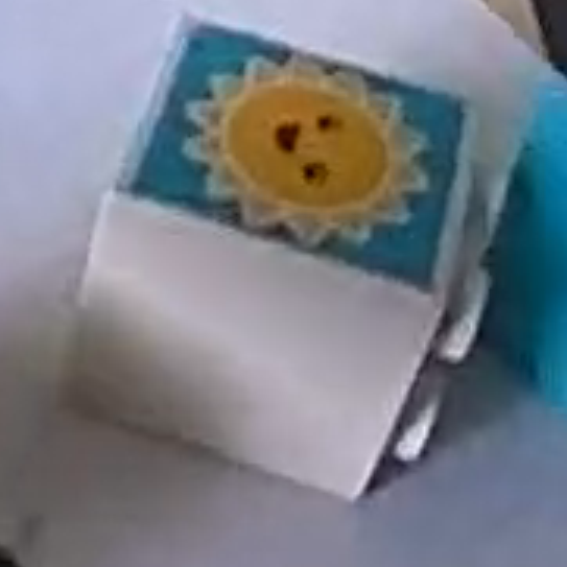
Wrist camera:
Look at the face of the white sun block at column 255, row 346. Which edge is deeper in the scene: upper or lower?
The lower edge.
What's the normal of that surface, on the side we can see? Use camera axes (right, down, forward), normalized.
(-0.19, 0.66, -0.73)
